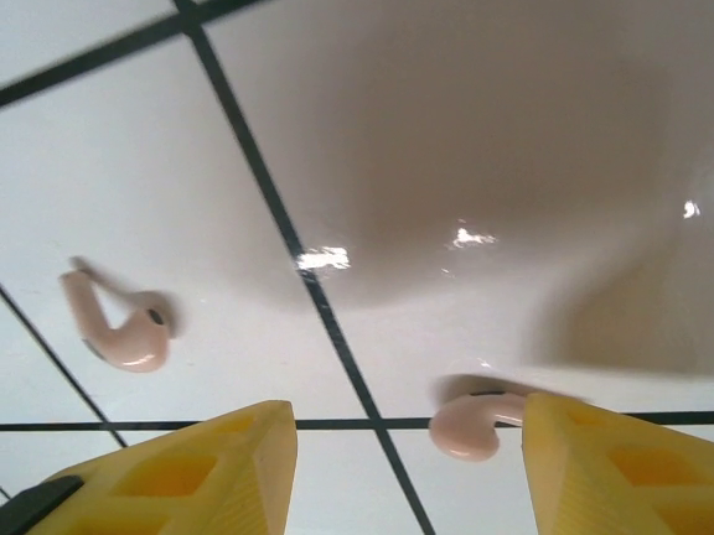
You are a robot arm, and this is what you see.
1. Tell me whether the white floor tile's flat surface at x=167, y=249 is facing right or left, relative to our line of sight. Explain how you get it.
Normal (right, down, forward): [-0.32, 0.54, -0.78]
Result: Left.
